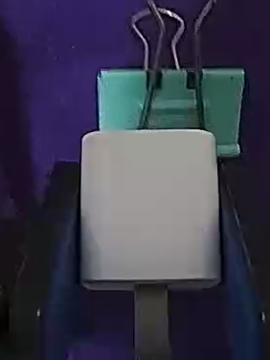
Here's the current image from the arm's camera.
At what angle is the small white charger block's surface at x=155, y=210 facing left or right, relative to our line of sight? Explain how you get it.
Normal (right, down, forward): [0.05, -0.20, -0.98]
Result: right by 5°
